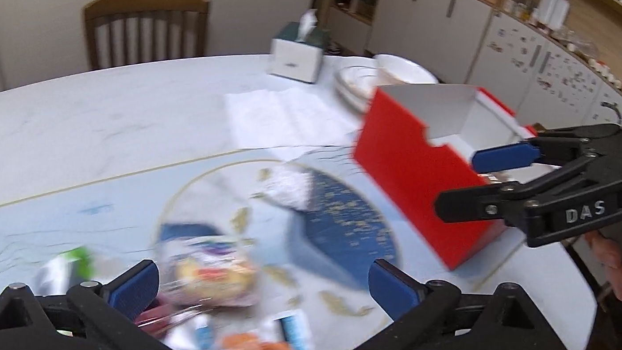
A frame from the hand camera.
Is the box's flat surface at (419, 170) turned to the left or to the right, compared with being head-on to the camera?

Left

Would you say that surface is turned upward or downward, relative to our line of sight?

Down

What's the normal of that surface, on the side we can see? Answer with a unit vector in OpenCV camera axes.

[-0.83, 0.19, -0.53]

